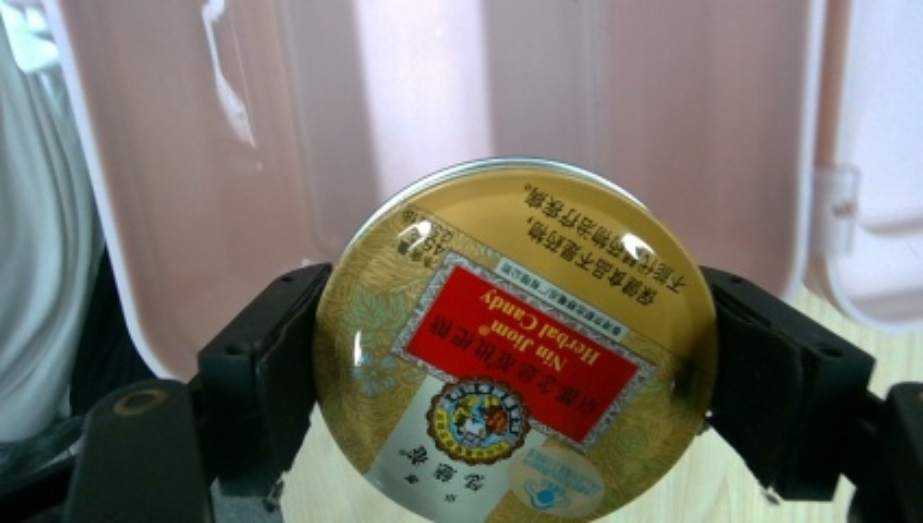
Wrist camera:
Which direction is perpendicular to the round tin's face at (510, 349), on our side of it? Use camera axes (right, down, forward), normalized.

(-0.03, 0.22, -0.97)

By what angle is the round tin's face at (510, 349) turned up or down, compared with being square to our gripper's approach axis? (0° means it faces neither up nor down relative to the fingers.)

5° up

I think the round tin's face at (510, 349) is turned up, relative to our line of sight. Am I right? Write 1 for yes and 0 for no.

0

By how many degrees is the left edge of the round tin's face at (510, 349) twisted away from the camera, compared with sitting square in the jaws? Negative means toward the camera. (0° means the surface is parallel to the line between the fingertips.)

2

